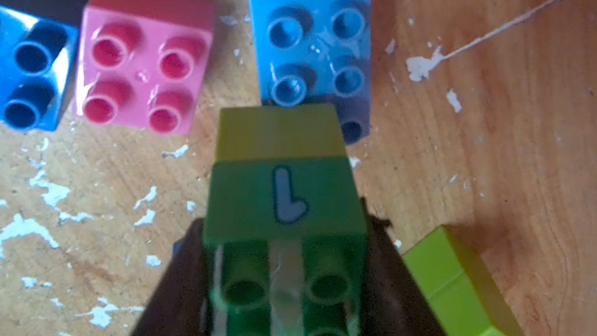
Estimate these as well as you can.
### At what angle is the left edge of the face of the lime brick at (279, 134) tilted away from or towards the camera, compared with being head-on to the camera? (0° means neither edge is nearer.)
3 degrees away from the camera

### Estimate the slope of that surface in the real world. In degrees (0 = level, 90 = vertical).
90 degrees

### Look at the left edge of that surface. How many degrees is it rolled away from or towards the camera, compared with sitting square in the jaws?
2 degrees away from the camera

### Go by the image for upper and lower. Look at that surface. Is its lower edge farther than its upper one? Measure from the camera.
no

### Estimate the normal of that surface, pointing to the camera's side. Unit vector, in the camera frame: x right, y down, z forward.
(-0.01, -0.71, -0.70)

